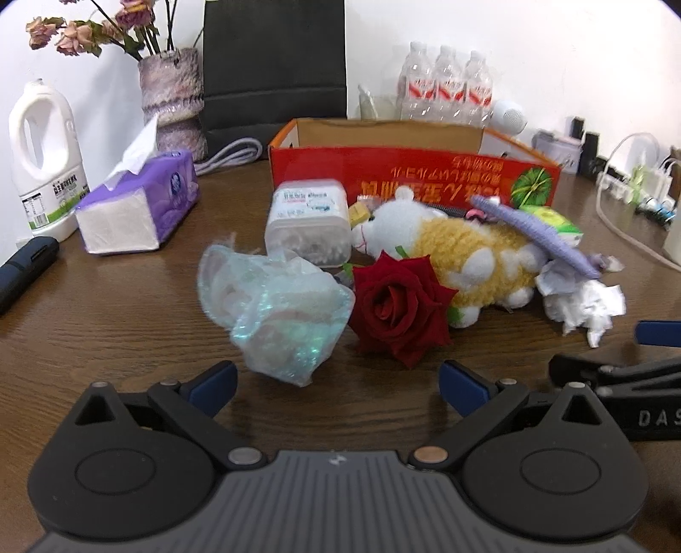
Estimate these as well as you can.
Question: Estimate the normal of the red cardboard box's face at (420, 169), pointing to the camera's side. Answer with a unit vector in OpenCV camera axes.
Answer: (0.04, 0.59, -0.81)

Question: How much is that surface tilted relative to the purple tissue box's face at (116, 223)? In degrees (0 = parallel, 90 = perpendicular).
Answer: 3°

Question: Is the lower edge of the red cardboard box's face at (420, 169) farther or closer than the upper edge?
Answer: farther

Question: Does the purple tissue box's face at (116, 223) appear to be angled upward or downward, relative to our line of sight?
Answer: down

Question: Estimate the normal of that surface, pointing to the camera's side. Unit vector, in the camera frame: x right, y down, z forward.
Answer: (0.08, 0.58, -0.81)

